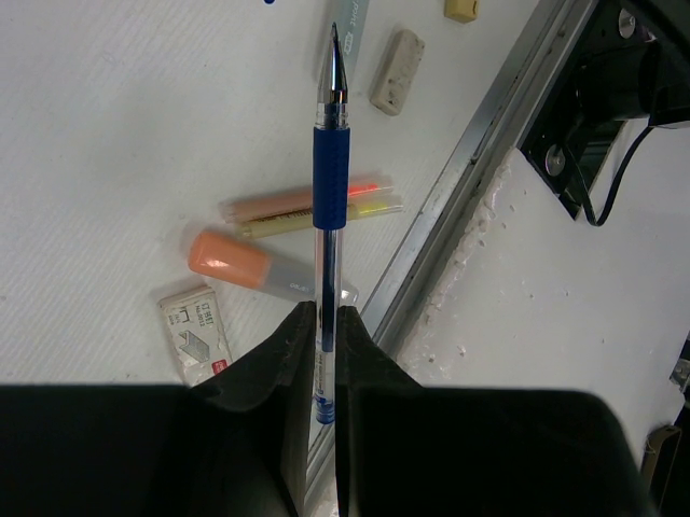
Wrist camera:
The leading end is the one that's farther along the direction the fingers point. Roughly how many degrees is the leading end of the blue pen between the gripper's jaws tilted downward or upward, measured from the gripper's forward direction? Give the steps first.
Ends: upper [334, 24]; lower [324, 423]
Axis, lower to upper (right, down, forward): x=0.04, y=-0.89, z=-0.46
Fingers: x=0.00, y=-0.76, z=0.65
Result: up by 68 degrees
